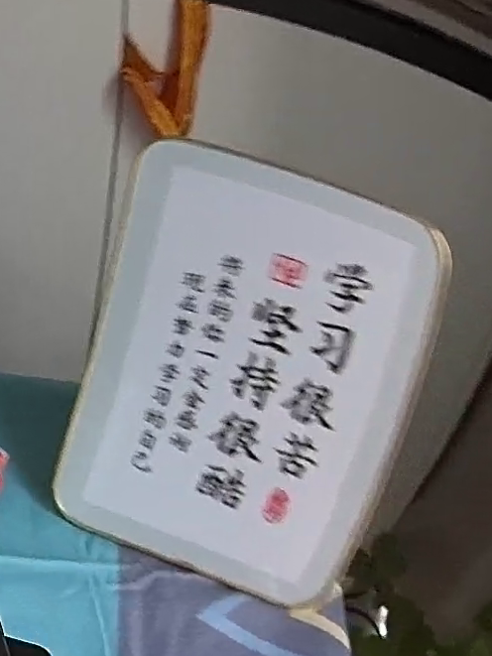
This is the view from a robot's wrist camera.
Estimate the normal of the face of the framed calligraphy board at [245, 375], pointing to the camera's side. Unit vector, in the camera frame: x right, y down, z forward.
(0.03, 0.05, -1.00)
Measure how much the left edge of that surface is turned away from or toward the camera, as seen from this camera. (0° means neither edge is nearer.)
toward by 2 degrees
